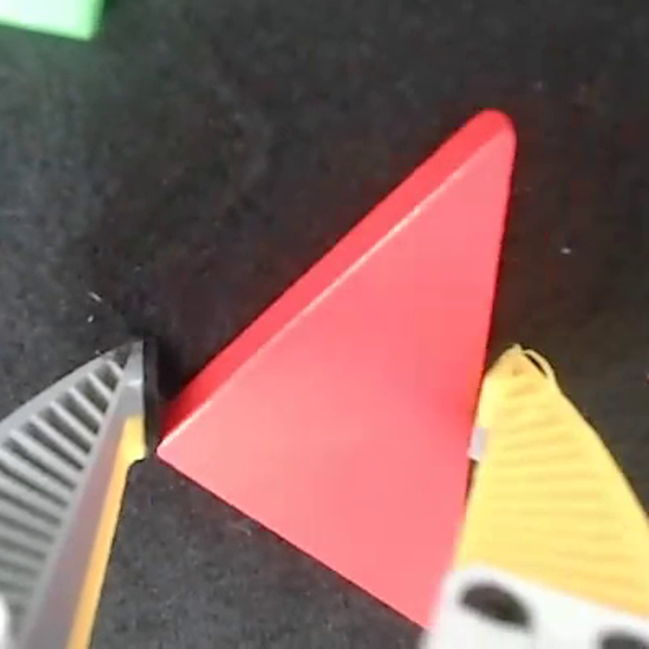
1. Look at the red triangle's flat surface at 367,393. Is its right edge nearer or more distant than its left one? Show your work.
Normal (right, down, forward): (0.19, 0.54, -0.82)
Result: More distant.
